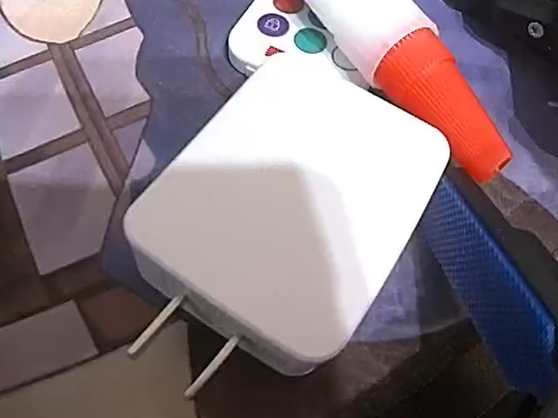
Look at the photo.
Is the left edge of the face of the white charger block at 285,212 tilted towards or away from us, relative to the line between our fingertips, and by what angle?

away from us by 1 degree

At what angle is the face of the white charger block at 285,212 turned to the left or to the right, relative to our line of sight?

to the right by 8 degrees

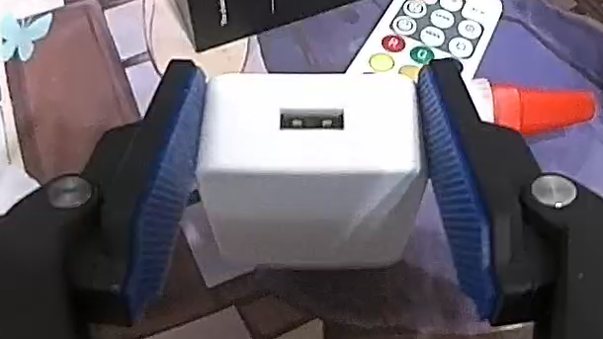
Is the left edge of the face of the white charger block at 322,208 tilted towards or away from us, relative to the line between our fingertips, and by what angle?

0 degrees

